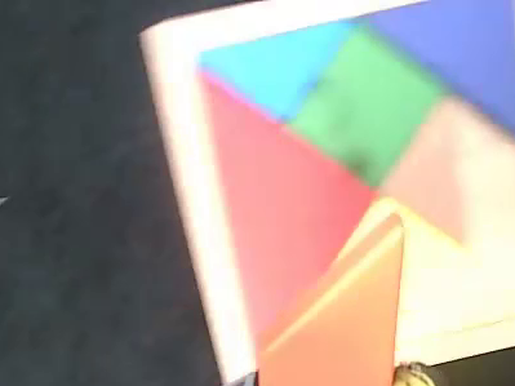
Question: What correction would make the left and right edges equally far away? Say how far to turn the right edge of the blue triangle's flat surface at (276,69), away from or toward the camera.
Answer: turn it 3 deg away from the camera

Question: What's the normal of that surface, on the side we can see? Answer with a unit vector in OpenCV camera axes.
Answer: (-0.08, 0.02, -1.00)

